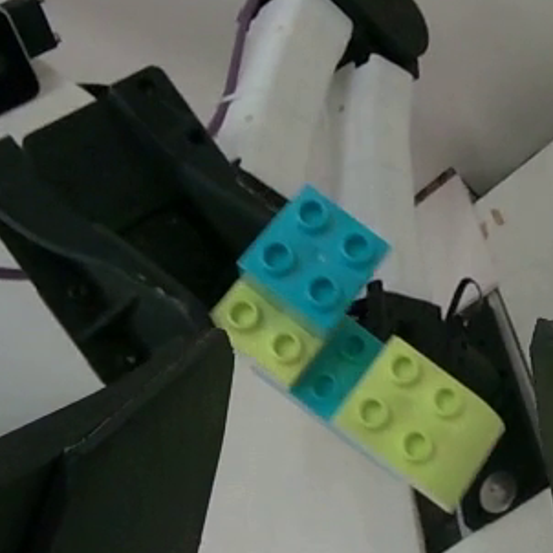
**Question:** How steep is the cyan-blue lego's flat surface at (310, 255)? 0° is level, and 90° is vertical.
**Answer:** 60°

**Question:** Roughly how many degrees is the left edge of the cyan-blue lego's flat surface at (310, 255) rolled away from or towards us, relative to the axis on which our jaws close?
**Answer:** 11° towards

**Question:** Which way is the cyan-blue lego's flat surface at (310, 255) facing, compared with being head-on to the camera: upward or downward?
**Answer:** up

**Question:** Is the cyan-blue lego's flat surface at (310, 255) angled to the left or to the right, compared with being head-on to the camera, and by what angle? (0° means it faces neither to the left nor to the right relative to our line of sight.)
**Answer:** 3° right

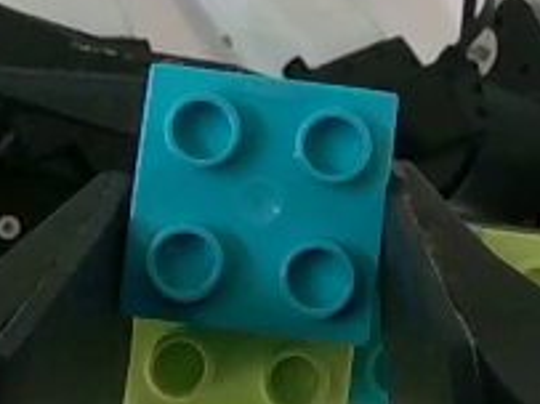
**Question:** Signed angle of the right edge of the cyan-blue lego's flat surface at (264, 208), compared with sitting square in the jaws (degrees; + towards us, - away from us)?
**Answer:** -5

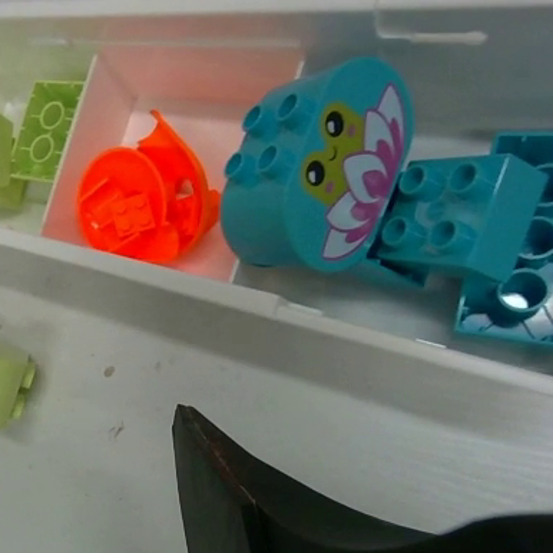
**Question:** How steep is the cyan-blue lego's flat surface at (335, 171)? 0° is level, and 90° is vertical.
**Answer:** 54°

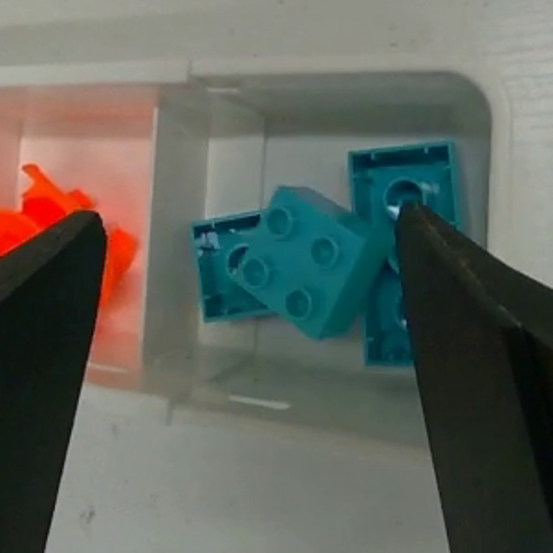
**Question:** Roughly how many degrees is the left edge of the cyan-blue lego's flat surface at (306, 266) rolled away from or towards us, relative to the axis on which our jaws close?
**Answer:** 35° away

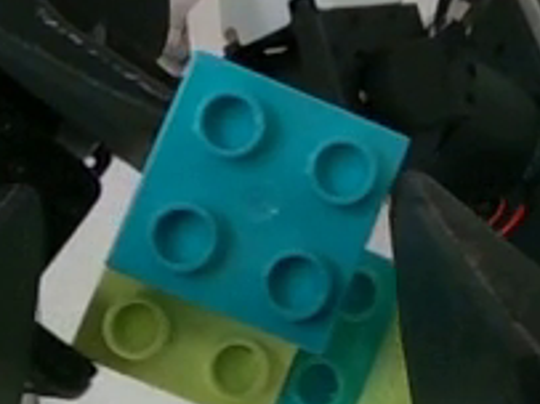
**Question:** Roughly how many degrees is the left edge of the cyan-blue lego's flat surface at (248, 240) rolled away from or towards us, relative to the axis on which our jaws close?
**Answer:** 7° towards

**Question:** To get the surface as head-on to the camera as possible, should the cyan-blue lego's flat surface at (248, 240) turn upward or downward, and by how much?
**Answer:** turn it 8° up

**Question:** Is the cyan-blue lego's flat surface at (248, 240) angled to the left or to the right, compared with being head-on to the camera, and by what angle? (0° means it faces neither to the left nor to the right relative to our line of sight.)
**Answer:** 6° right

